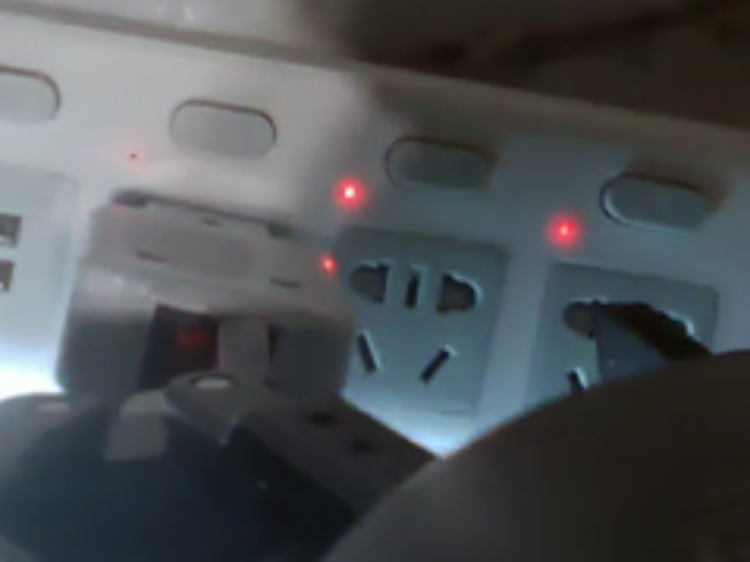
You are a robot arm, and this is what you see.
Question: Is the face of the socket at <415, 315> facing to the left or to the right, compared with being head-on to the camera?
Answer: Right

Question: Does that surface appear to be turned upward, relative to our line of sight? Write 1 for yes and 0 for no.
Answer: 0

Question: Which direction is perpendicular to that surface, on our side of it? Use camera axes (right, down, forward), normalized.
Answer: (0.17, 0.29, -0.94)

